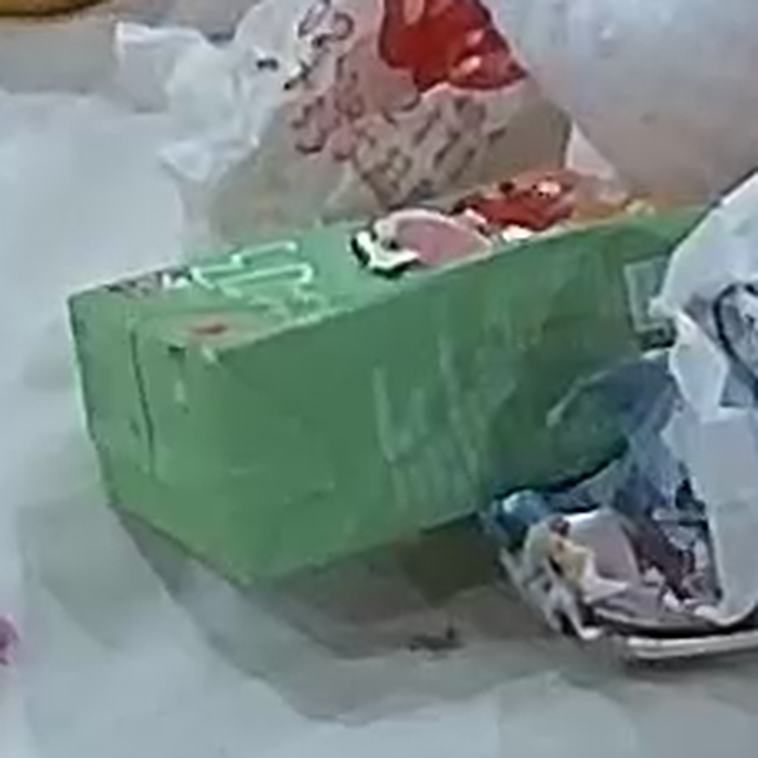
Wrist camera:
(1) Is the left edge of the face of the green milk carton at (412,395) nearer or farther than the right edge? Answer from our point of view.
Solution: Nearer.
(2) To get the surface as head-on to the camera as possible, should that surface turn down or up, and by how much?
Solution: Turn it 7° up.
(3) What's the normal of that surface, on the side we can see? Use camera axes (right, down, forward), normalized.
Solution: (0.48, 0.09, -0.87)
